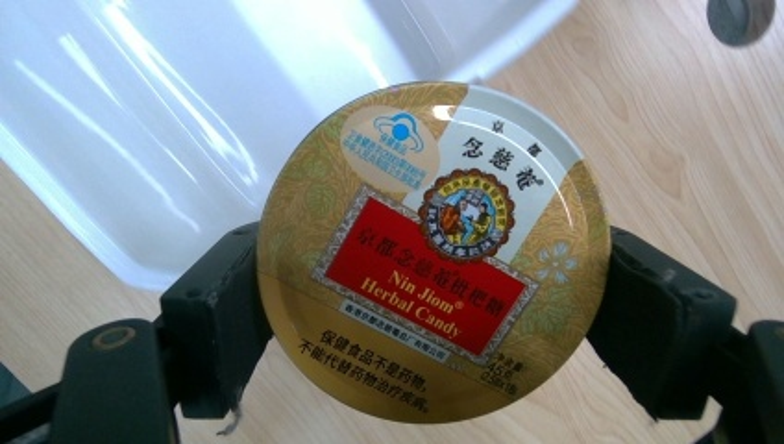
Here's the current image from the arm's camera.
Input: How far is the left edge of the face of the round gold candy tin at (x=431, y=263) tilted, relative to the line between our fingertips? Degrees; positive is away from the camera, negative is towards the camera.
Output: 0
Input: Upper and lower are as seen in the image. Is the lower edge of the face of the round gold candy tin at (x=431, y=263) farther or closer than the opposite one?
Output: farther
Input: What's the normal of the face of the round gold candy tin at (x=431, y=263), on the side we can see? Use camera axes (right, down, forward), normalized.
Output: [0.01, 0.18, -0.98]
